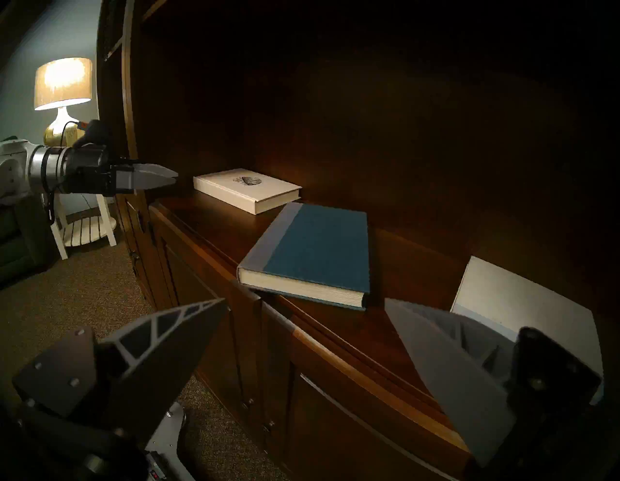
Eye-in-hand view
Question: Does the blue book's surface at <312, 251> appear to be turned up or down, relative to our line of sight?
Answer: up

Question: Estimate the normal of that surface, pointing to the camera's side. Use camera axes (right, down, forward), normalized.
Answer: (0.08, -0.87, -0.49)

